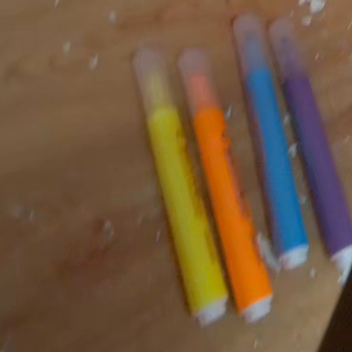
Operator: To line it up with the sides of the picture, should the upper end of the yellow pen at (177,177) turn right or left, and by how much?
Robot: turn it 14 degrees right
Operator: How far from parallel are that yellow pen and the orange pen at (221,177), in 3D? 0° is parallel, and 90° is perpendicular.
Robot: 2 degrees
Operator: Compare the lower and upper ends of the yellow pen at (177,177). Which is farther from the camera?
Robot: upper
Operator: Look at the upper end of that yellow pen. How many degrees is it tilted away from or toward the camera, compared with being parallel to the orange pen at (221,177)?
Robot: 0 degrees
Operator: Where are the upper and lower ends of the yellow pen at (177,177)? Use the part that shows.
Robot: (144,46) and (213,321)
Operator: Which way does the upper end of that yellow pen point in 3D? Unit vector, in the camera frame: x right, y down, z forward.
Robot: x=-0.29, y=-0.90, z=0.32
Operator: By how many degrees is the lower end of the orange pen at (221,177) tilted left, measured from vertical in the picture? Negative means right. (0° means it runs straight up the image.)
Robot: -14
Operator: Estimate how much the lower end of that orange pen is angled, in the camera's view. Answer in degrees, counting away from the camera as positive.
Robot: -18
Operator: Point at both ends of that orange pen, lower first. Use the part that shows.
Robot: (257,320) and (189,49)
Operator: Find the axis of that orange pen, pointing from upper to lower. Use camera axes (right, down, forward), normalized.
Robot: x=0.26, y=0.91, z=-0.33
